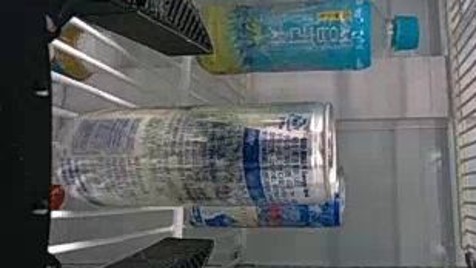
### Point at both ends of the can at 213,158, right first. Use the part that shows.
336,155 and 56,161

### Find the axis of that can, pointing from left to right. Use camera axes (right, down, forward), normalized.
[0.95, -0.03, -0.32]

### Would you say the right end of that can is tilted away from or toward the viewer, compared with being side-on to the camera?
Toward

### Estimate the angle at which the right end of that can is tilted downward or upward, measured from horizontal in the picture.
1° up

